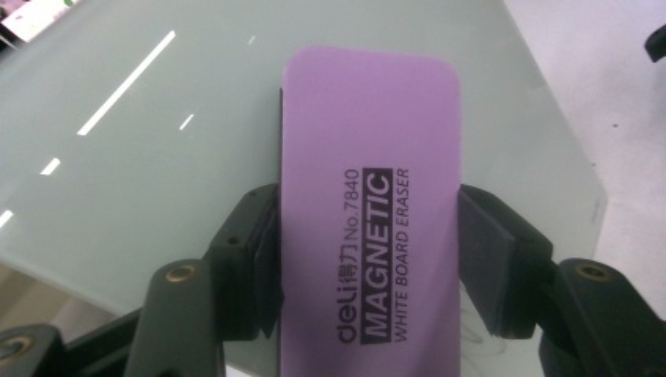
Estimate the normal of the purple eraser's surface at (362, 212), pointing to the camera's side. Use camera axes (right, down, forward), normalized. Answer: x=0.15, y=-0.14, z=-0.98
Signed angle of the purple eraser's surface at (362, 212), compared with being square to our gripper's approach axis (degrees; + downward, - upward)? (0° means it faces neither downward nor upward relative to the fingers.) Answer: -25
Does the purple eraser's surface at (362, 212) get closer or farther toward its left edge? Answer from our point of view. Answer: Closer
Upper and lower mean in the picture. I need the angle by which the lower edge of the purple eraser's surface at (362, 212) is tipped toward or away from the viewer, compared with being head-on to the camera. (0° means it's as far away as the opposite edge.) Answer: 4 degrees toward
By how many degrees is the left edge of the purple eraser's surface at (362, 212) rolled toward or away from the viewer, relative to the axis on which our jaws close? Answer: 8 degrees toward
